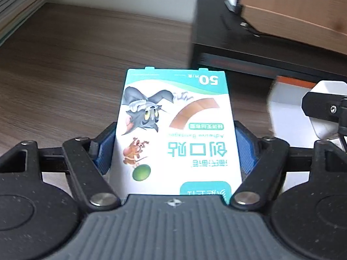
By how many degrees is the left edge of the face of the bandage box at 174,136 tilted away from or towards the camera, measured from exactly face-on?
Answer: towards the camera by 1°
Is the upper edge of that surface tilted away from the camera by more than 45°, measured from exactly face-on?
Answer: no
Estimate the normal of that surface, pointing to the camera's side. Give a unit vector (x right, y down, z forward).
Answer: x=0.02, y=-0.51, z=-0.86
